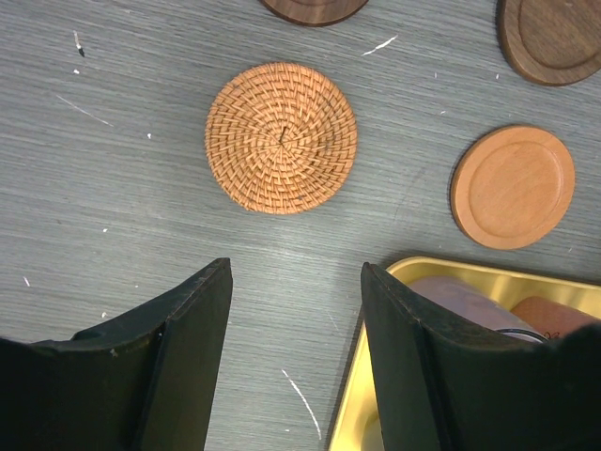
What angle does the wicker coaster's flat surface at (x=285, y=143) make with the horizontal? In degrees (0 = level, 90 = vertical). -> 1 degree.
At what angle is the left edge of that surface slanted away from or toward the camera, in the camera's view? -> Toward the camera by 1 degree.
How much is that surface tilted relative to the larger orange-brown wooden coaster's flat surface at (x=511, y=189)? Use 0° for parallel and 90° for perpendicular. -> 1 degree.
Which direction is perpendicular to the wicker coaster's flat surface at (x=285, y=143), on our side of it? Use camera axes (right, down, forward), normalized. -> [0.05, 0.27, -0.96]
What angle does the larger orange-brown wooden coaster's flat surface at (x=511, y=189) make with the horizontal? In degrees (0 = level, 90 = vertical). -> 0 degrees.
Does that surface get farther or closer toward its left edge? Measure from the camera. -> Closer.
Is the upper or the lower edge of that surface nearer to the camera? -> The upper edge.
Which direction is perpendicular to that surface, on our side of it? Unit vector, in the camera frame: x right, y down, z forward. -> [0.08, 0.26, -0.96]
